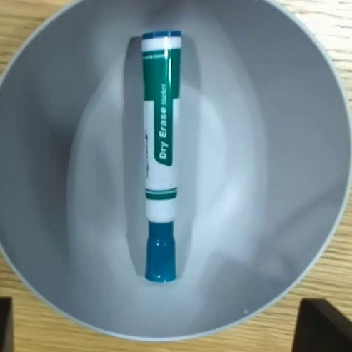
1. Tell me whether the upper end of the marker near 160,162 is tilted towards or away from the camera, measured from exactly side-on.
towards
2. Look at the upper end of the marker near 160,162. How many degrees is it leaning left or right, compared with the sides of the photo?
0 deg
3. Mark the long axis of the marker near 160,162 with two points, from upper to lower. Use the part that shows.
160,32 and 160,282
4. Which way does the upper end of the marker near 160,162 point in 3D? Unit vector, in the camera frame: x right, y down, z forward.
[-0.01, -0.98, -0.22]
